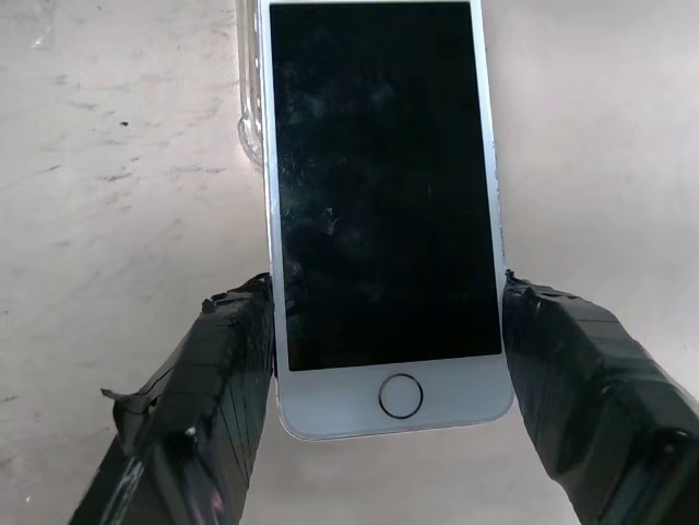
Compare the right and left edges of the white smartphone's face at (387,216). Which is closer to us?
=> the left edge
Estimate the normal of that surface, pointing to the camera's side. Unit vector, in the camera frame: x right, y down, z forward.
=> x=0.08, y=-0.05, z=-1.00
